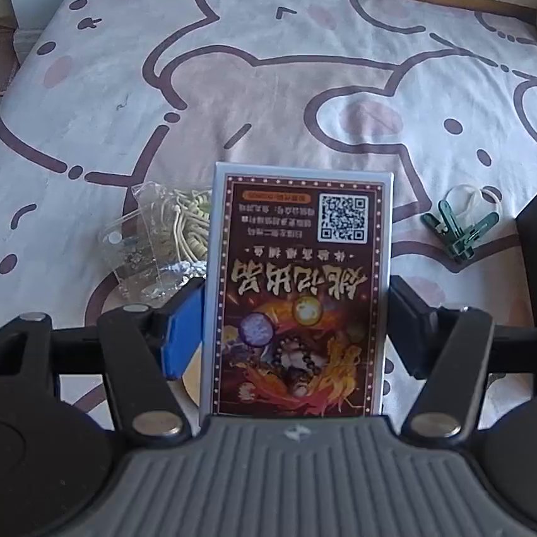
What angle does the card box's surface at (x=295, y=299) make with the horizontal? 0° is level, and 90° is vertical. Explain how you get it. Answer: Normal (right, down, forward): (-0.02, -0.03, -1.00)
Up: (0.06, -0.41, -0.91)
Result: 23°
